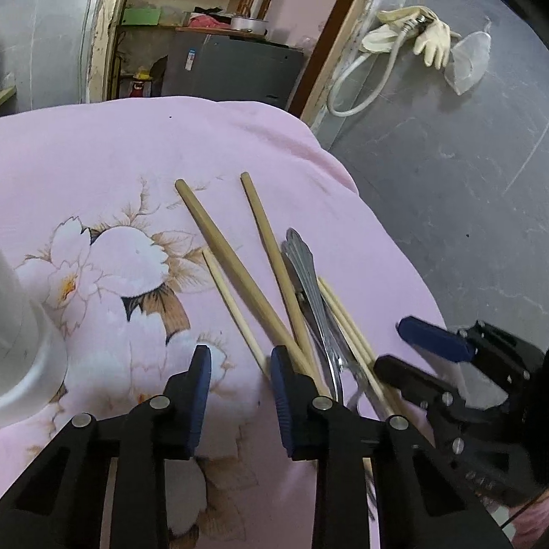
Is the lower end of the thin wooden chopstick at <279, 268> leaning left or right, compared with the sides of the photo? right
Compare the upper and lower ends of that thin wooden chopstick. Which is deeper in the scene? upper
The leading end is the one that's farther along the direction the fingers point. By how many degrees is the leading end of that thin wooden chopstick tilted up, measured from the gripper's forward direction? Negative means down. 43
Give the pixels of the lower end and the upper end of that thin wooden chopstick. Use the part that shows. <311, 366> and <243, 172>
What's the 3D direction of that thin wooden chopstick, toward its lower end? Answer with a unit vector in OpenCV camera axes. [0.27, 0.81, -0.52]
